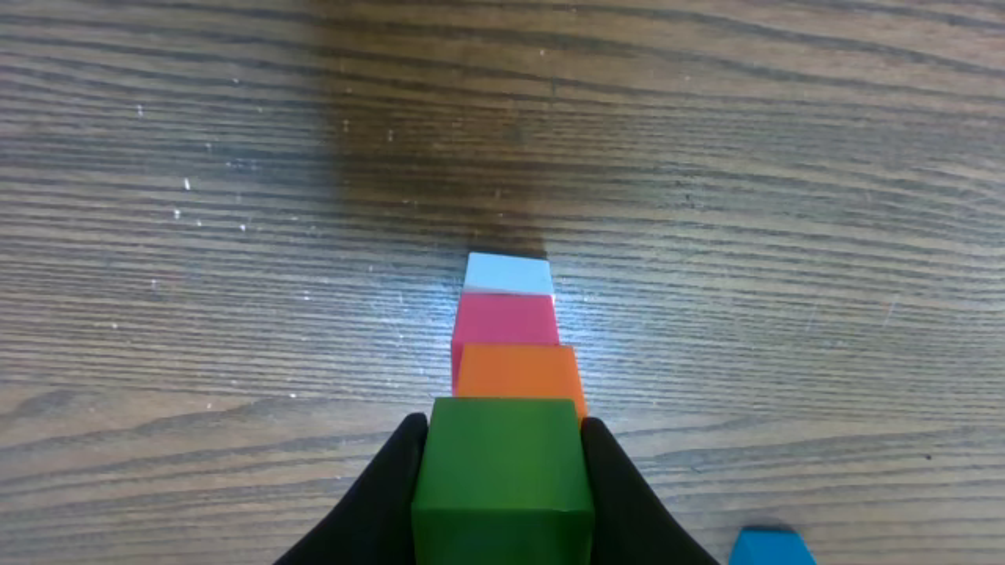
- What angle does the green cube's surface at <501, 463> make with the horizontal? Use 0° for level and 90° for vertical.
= 81 degrees
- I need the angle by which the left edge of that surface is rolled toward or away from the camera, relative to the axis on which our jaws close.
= away from the camera by 1 degree
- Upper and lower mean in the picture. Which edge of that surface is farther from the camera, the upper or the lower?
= the upper edge
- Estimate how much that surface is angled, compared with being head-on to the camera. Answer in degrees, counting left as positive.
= -1
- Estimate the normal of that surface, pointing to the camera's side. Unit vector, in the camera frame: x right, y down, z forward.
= [0.01, -0.85, -0.53]
